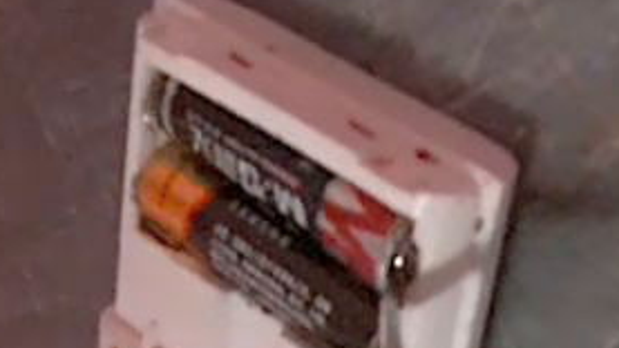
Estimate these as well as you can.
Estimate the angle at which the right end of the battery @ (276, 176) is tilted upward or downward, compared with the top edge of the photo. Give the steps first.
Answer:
Ends: right (396, 255); left (153, 95)
Result: 34 degrees down.
